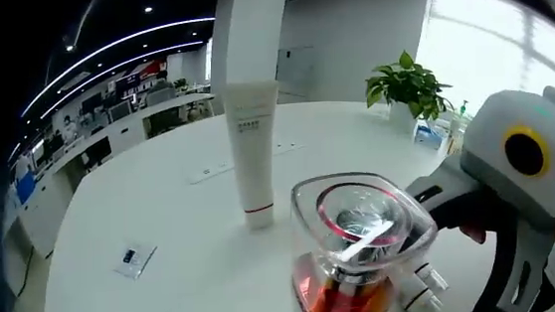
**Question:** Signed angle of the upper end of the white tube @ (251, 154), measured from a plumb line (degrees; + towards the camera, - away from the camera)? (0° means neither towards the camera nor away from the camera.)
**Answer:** -3

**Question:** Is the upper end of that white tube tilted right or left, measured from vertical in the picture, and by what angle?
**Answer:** Left by 4 deg.

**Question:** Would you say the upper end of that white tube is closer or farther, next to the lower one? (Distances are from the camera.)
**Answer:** Closer.

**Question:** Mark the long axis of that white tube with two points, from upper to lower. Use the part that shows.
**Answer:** (248, 81) and (260, 227)

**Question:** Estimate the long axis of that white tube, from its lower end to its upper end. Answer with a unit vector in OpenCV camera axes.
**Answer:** [-0.04, -0.93, -0.36]

